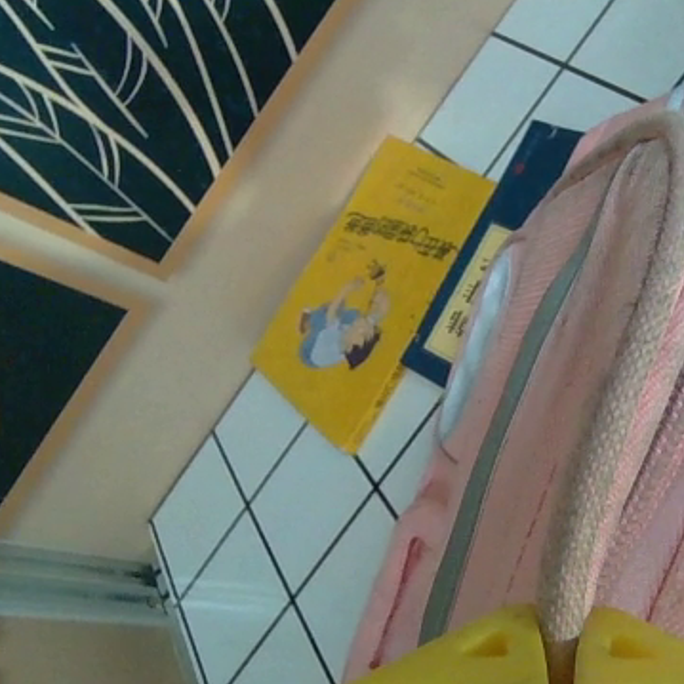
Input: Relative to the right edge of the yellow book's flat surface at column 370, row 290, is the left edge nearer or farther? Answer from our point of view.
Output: farther
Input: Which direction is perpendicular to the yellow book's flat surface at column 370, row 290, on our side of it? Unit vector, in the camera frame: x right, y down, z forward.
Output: (-0.71, -0.32, -0.63)
